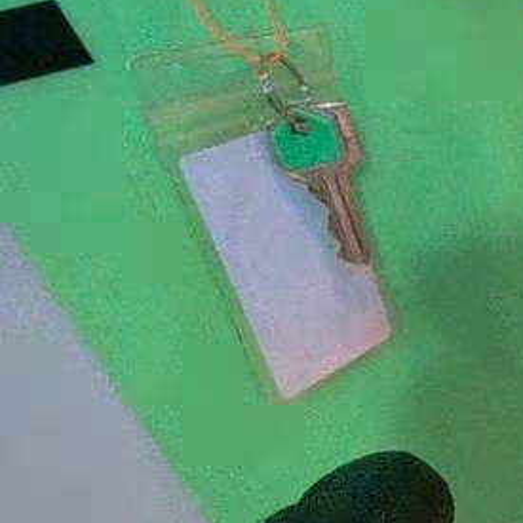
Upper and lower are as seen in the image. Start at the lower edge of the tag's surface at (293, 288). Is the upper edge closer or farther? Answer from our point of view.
Closer.
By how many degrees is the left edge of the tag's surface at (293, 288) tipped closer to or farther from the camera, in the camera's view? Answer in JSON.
{"direction": "closer", "degrees": 26}
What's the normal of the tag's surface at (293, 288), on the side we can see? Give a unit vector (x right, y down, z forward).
[0.41, 0.15, -0.90]
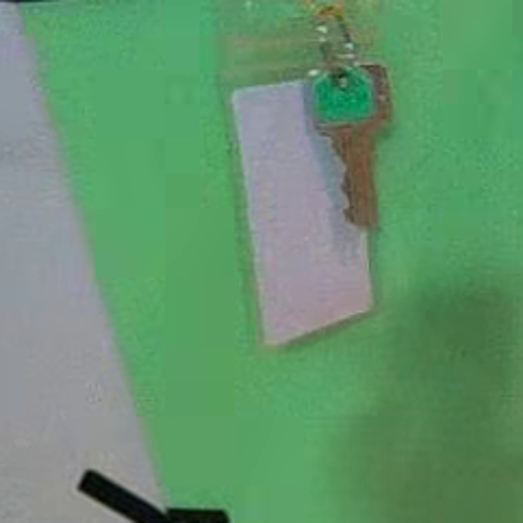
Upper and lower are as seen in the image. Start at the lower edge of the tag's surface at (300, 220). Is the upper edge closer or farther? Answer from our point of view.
Closer.
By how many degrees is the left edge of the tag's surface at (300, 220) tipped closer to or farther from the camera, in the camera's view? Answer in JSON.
{"direction": "closer", "degrees": 29}
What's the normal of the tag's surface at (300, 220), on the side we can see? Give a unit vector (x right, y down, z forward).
[0.44, 0.23, -0.87]
